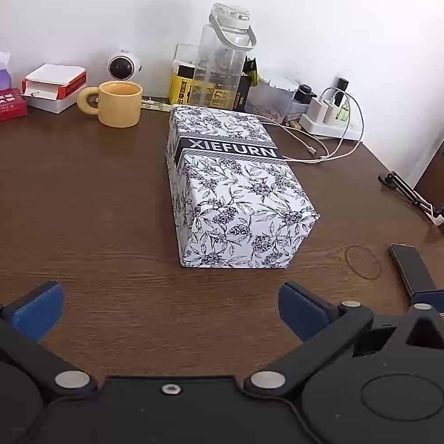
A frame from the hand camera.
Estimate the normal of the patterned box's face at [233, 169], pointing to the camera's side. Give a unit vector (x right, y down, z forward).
[0.25, -0.73, -0.64]
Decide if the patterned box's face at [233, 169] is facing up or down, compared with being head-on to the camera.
up
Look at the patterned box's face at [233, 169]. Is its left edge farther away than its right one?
no
